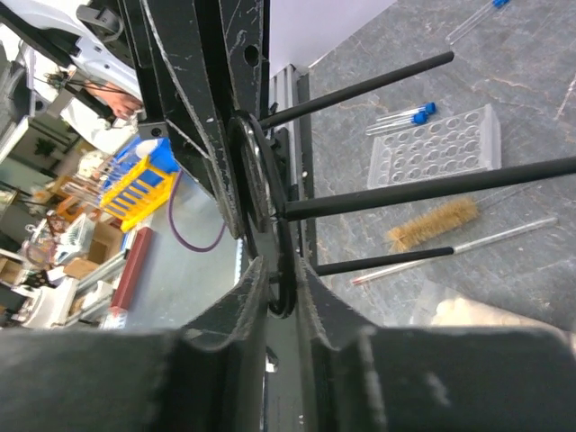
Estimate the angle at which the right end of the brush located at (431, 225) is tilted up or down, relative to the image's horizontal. 26 deg up
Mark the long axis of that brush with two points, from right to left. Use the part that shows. (475, 204) and (390, 245)
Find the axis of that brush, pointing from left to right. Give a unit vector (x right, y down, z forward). (0.78, -0.47, -0.42)
